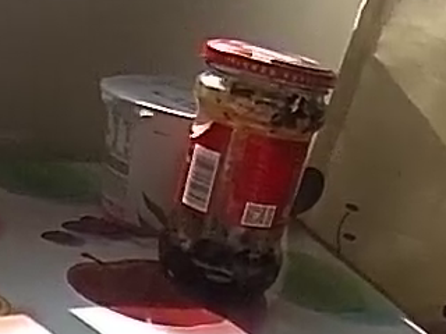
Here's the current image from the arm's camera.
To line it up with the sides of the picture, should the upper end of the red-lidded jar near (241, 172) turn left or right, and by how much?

turn it left by 15°

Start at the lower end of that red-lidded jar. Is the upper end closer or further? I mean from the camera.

closer

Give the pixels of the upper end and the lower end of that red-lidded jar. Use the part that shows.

(274, 49) and (207, 297)

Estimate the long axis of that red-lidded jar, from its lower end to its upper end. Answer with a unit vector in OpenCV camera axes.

x=0.23, y=-0.94, z=-0.24

